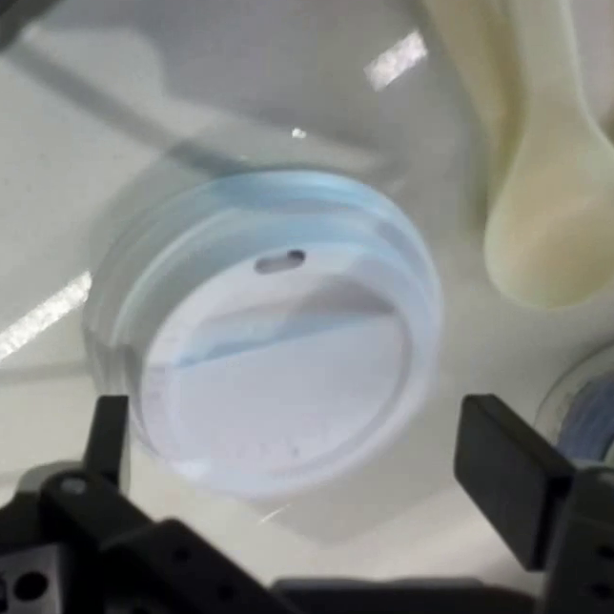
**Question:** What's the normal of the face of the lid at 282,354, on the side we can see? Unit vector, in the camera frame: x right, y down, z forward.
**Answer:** [0.32, 0.50, -0.81]

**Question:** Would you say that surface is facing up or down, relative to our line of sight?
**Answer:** Down

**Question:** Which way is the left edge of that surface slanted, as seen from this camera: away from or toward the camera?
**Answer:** Toward

